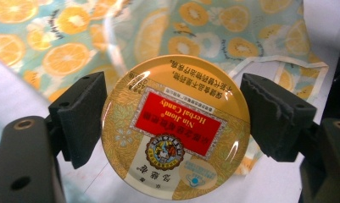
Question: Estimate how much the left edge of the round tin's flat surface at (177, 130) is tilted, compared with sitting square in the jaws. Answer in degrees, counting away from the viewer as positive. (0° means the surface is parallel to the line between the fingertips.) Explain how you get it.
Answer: Normal (right, down, forward): [0.07, 0.08, -0.99]
Line between the fingertips: [1.00, 0.00, 0.05]
Result: -1

